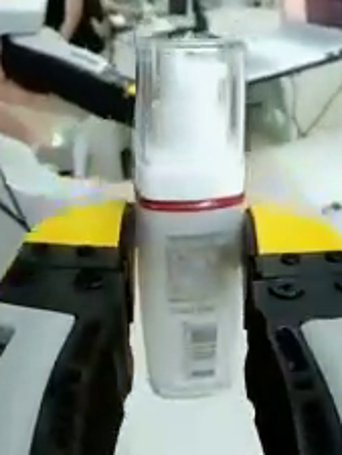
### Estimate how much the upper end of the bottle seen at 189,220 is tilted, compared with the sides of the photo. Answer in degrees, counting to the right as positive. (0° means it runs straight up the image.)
0

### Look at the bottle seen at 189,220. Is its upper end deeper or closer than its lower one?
closer

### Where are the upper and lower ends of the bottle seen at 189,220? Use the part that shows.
188,39 and 191,397

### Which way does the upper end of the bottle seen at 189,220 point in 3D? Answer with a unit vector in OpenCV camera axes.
x=-0.01, y=-0.91, z=-0.40

